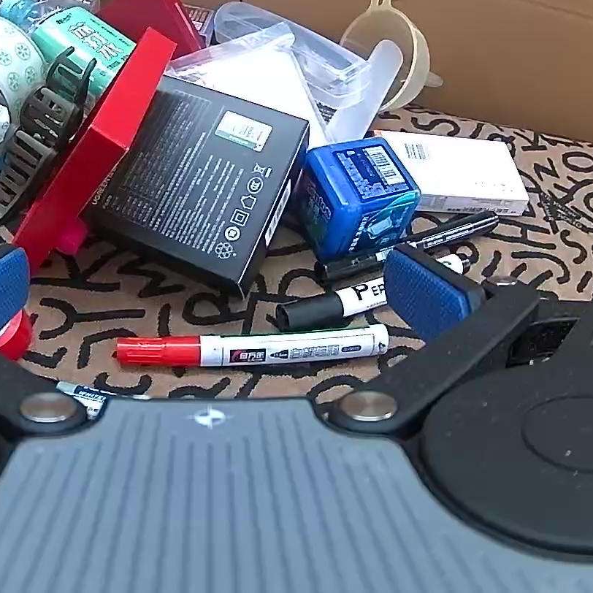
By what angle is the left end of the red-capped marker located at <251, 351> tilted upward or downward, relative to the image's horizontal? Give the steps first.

Ends: left <113, 350>; right <389, 341>
Result: 2° down

